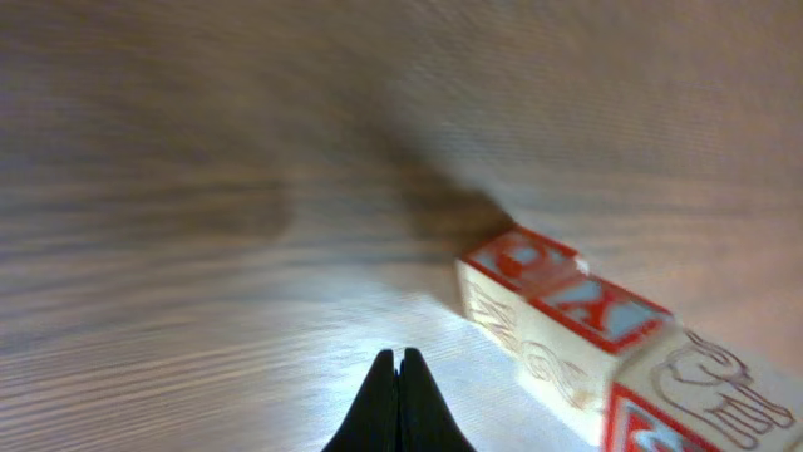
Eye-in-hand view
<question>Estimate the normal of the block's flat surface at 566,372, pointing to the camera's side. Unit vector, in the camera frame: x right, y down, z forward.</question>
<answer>x=-0.88, y=0.30, z=-0.36</answer>
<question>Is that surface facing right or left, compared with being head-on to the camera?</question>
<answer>Left.</answer>
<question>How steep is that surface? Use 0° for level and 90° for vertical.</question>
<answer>87 degrees.</answer>
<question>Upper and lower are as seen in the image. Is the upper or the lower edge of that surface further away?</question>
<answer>Lower.</answer>
